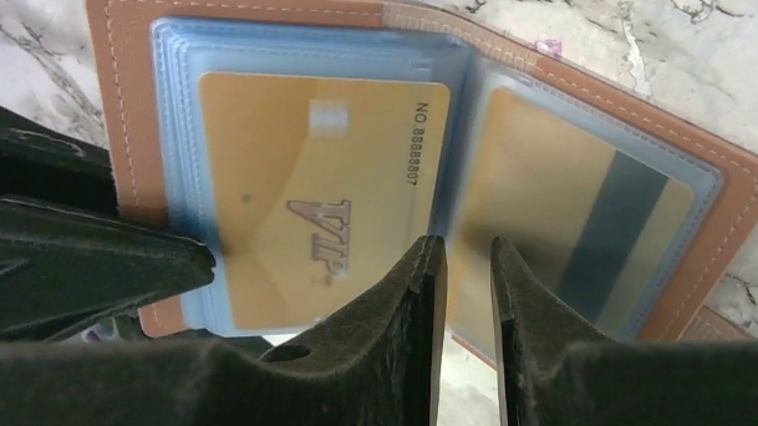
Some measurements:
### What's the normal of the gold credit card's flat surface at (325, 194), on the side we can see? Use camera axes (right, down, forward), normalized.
x=0.07, y=0.61, z=-0.79

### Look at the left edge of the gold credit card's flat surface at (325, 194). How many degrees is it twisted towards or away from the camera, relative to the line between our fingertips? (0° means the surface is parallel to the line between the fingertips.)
Towards by 13°.

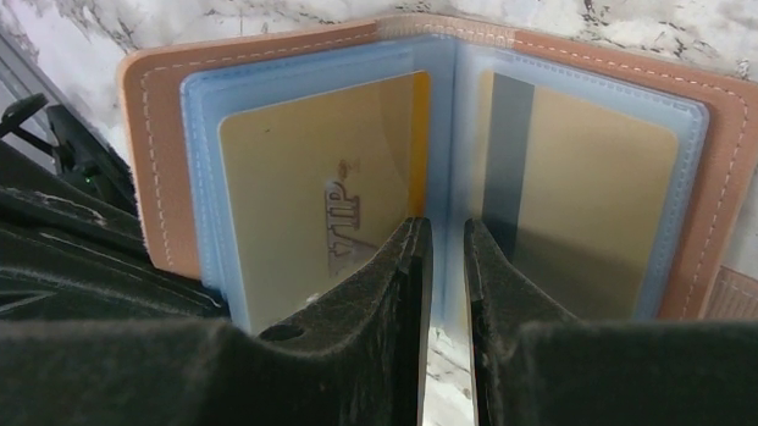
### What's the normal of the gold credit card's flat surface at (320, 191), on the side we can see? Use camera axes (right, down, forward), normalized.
x=0.60, y=0.41, z=-0.69

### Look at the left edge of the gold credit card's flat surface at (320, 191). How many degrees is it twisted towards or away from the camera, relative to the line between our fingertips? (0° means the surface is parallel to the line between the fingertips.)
Towards by 45°.

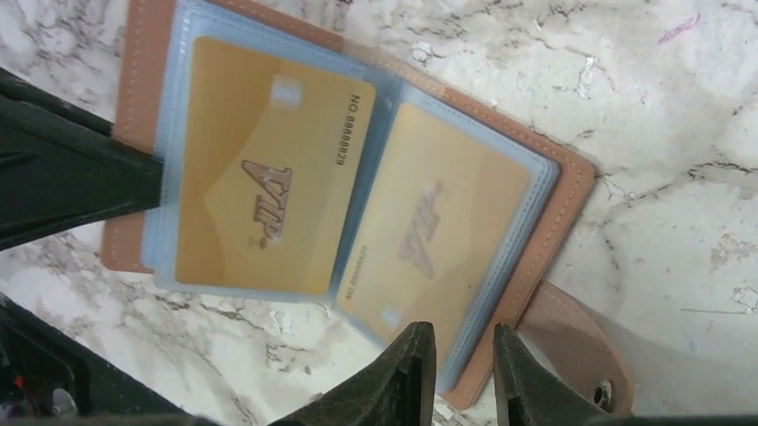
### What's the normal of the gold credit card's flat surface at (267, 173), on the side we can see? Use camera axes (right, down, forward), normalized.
x=0.21, y=0.40, z=-0.89

